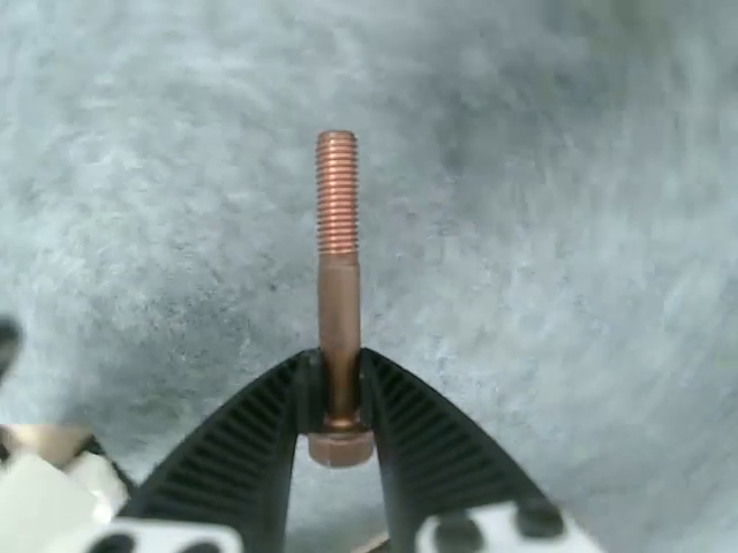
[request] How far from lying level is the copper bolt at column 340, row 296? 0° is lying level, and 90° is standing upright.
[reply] 20 degrees.
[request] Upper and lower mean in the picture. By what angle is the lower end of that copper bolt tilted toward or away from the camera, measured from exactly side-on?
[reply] 6 degrees away.
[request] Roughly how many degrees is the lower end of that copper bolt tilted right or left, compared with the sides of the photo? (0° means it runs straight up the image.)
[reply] 2 degrees right.
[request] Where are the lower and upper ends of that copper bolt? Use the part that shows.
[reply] column 345, row 466 and column 335, row 130
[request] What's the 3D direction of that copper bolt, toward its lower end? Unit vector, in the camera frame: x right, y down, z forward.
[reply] (0.03, 1.00, 0.05)
